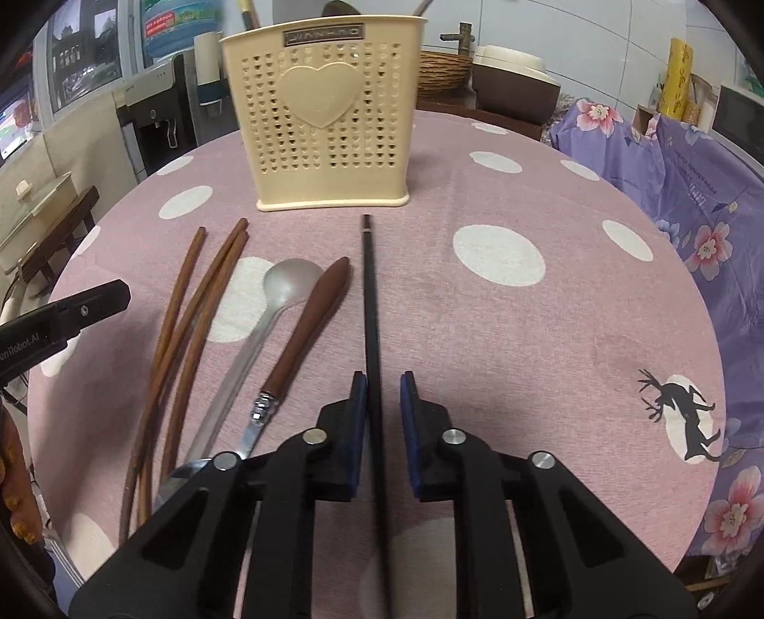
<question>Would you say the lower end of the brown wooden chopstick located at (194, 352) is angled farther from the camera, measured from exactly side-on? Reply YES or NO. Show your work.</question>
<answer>Ends: lower (166, 480); upper (245, 231)
Axis, upper to lower (right, down, forward): (0.03, 0.78, -0.63)
Result: NO</answer>
